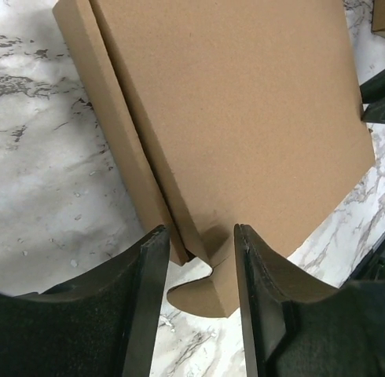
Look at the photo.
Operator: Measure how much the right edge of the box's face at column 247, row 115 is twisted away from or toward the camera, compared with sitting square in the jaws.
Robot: Away from the camera by 39°
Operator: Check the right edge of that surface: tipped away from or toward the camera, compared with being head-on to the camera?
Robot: Away from the camera
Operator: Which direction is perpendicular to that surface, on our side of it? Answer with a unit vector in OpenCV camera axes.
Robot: x=0.57, y=0.03, z=-0.82
